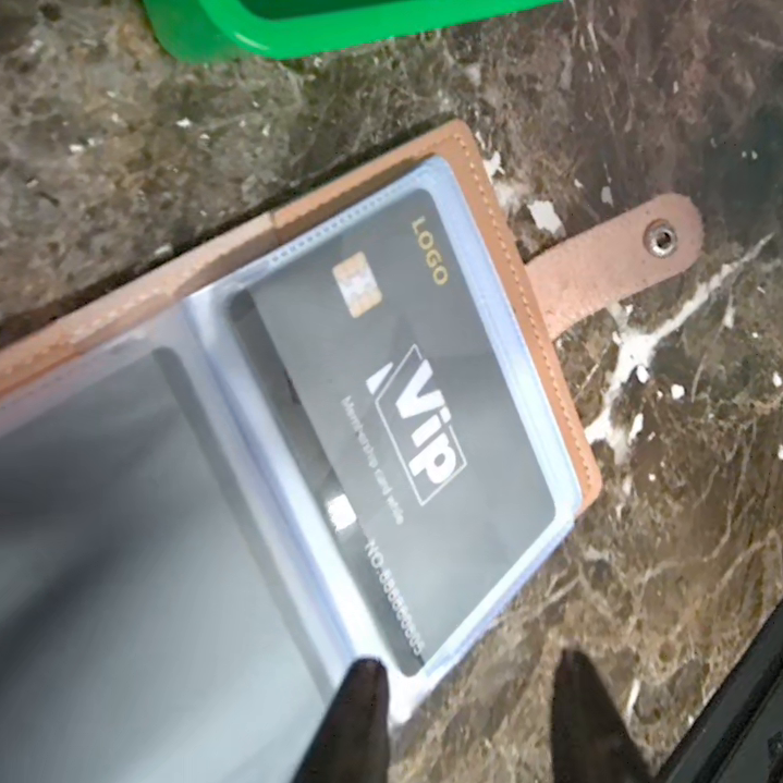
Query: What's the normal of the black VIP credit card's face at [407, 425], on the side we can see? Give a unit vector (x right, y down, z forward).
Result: (0.56, 0.04, -0.83)
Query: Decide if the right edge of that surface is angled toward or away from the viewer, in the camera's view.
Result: Away
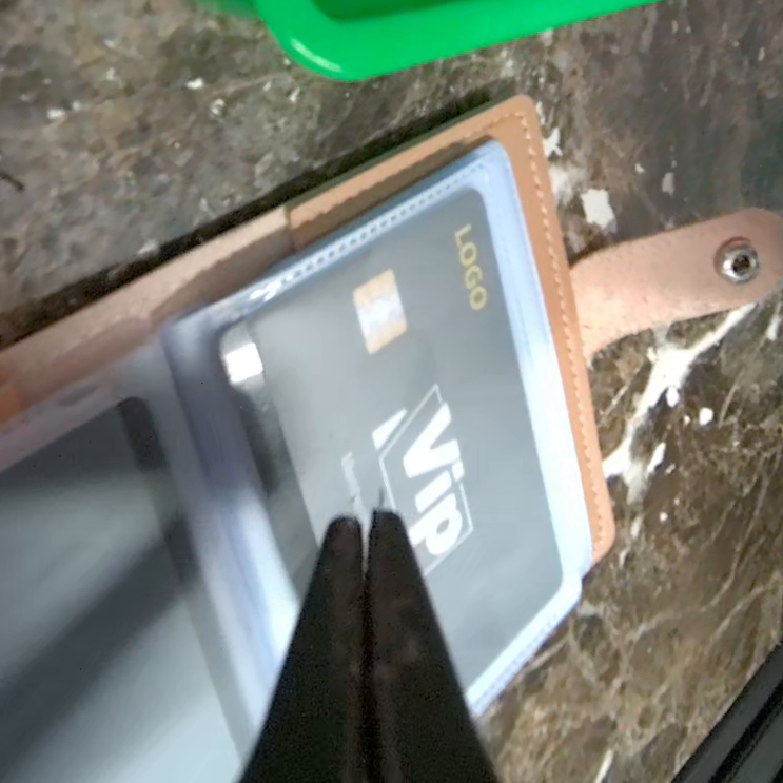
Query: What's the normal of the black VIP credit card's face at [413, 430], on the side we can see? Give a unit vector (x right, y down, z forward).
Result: (0.61, 0.30, -0.74)
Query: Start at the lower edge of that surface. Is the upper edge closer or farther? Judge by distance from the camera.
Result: Closer
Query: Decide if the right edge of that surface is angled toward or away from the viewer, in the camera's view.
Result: Away
